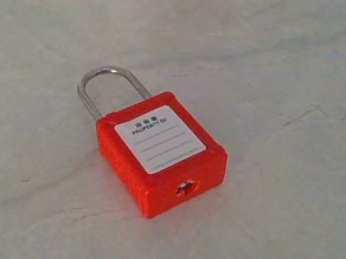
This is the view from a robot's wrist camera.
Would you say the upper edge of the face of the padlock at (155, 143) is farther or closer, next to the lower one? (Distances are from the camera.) farther
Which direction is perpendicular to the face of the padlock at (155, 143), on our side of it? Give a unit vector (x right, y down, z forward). [0.01, -0.66, -0.75]
